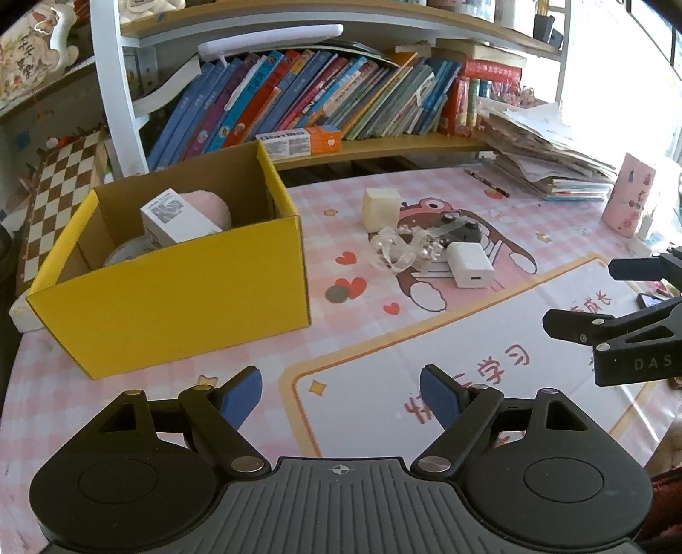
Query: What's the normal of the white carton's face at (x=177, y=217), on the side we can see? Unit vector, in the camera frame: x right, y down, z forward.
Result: (0.35, -0.49, -0.80)
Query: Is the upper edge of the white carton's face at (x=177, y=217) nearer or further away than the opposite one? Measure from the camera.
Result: Further away.
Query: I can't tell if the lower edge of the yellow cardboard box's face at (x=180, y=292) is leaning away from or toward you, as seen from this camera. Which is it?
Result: Away.
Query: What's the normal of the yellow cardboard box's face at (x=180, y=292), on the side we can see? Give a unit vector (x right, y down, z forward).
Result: (0.34, 0.62, -0.71)
